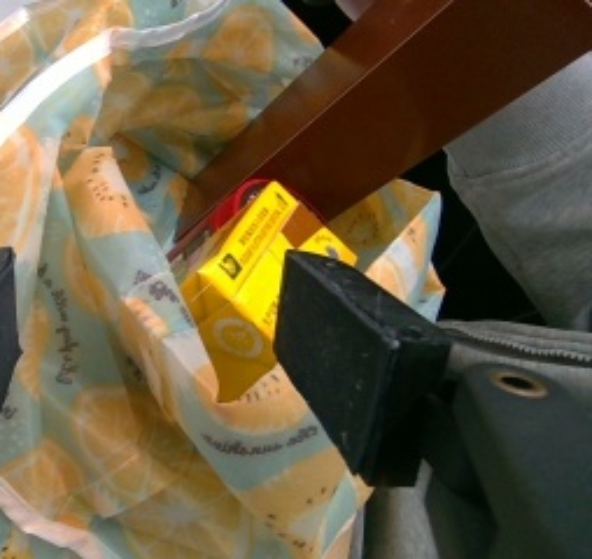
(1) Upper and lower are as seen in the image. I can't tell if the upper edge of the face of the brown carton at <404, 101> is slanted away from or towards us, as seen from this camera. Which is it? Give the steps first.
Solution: Normal (right, down, forward): x=-0.10, y=0.69, z=-0.71
Result: Towards
